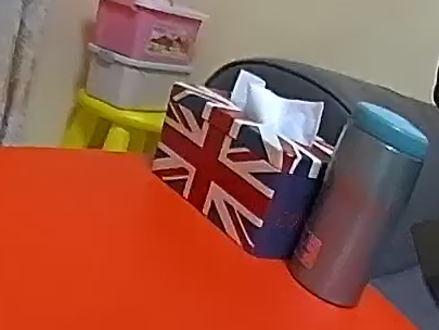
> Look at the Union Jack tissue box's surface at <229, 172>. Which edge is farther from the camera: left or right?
The left edge.
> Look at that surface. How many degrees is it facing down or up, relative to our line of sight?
5° up.
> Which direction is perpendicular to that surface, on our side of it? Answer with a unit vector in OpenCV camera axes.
x=-0.75, y=-0.06, z=-0.65
